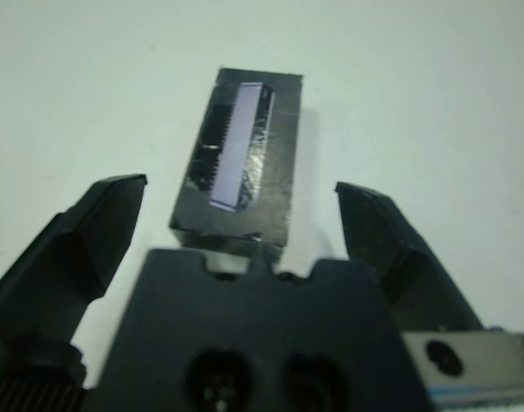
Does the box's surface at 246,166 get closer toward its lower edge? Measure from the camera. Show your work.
Normal (right, down, forward): [0.08, -0.48, -0.87]
Result: Yes
